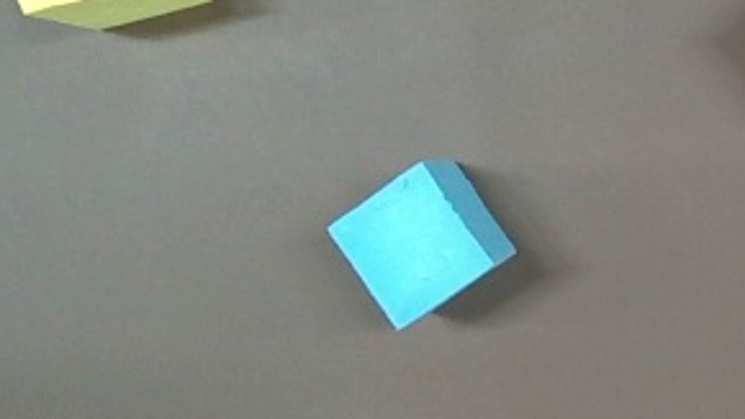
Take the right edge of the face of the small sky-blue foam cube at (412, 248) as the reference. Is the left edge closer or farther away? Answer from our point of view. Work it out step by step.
Normal (right, down, forward): [-0.33, 0.07, -0.94]
Result: farther away
